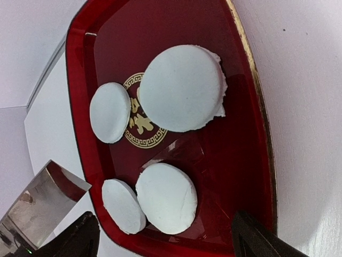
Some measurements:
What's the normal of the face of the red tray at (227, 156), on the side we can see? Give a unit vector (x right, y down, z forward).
(-0.56, 0.07, -0.83)
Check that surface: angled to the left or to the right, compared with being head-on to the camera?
left
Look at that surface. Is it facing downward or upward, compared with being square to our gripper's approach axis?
up
